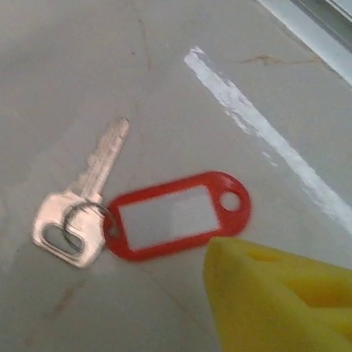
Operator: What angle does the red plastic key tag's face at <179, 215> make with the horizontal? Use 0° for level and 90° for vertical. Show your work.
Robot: Normal (right, down, forward): (0.08, -0.09, -0.99)
Up: (0.09, -0.11, -0.99)
Result: 1 degree.
